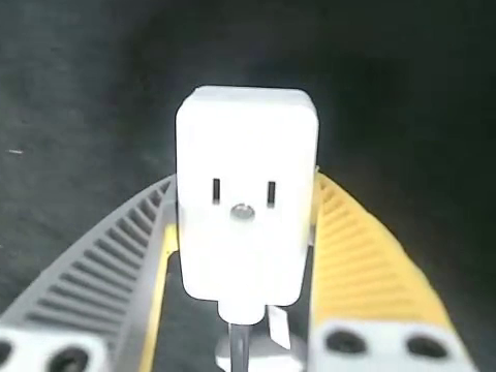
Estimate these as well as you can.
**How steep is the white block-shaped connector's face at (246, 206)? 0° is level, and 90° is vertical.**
7 degrees.

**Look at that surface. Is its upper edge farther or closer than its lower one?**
Closer.

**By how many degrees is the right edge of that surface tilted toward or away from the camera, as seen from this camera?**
1 degree toward.

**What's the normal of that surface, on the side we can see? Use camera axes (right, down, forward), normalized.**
x=-0.01, y=0.35, z=-0.94

